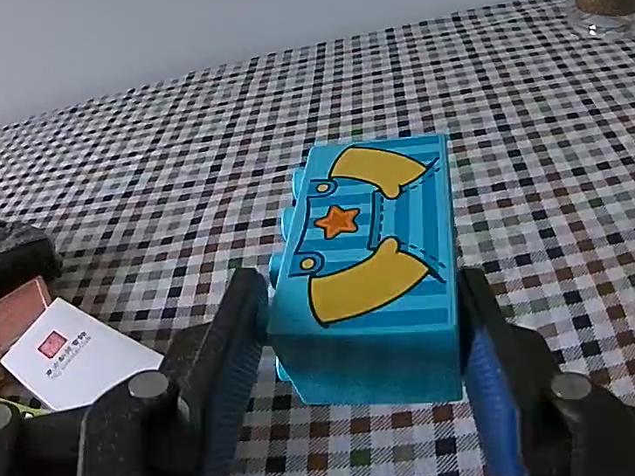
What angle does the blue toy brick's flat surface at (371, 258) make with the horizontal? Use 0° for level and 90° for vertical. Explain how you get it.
Normal (right, down, forward): (-0.20, -0.68, -0.71)
Up: (-0.22, -0.72, -0.66)
Result: 4°.

